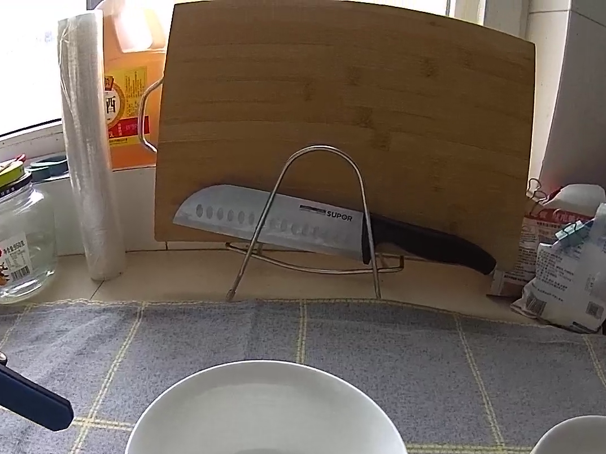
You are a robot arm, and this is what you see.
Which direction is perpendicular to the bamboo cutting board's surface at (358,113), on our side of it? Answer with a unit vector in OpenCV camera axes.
x=-0.03, y=0.07, z=-1.00
